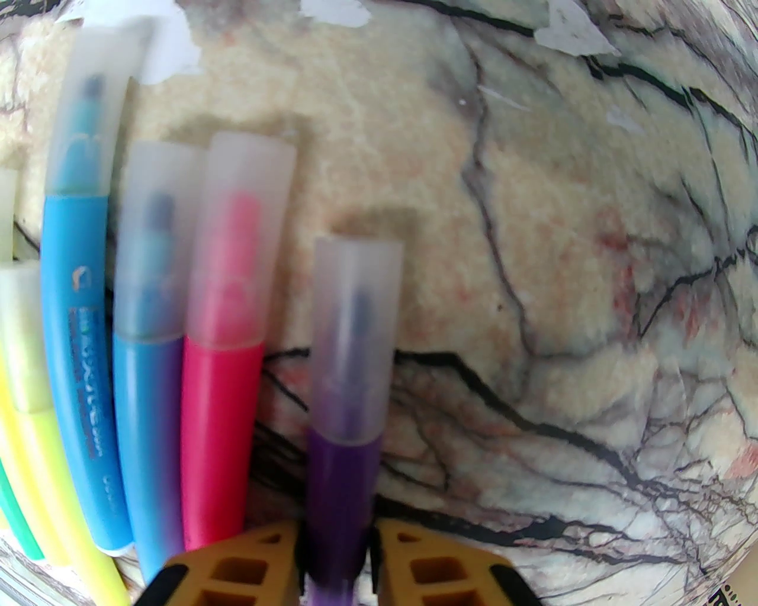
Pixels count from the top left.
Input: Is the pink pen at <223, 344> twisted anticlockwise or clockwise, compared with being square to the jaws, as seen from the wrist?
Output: clockwise
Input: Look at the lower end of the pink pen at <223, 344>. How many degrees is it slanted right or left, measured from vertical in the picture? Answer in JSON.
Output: {"direction": "left", "degrees": 5}
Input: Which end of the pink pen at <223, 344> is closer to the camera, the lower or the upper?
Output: upper
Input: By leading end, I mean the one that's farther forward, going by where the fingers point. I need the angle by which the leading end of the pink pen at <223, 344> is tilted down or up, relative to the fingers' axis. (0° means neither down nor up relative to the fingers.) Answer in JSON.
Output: {"direction": "up", "degrees": 70}
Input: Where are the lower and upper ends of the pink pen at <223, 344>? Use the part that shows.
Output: <216, 552> and <254, 135>
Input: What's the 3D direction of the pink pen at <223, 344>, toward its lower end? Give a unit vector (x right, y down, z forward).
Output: (-0.16, 0.98, 0.10)
